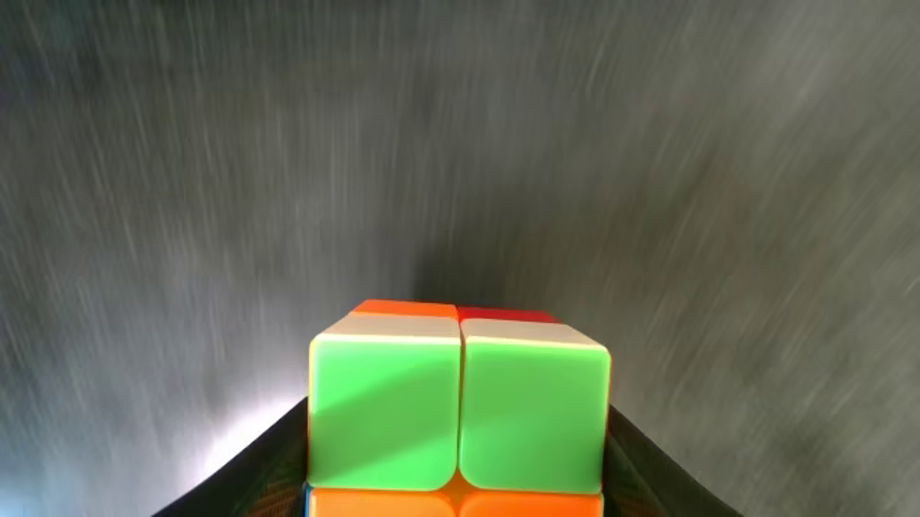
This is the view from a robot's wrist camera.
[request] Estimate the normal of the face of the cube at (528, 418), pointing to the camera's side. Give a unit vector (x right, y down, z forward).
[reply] x=0.03, y=-0.03, z=-1.00
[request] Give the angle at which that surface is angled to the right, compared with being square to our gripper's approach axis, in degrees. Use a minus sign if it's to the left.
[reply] 2
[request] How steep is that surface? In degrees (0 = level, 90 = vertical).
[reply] 3°.
